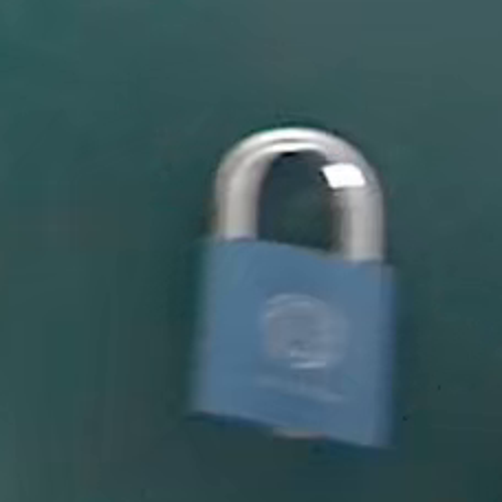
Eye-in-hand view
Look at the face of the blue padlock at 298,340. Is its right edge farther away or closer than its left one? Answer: Farther away.
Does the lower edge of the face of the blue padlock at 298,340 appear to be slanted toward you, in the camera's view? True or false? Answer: True.
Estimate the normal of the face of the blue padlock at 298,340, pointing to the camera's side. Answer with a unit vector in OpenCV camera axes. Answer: x=0.22, y=-0.21, z=-0.95
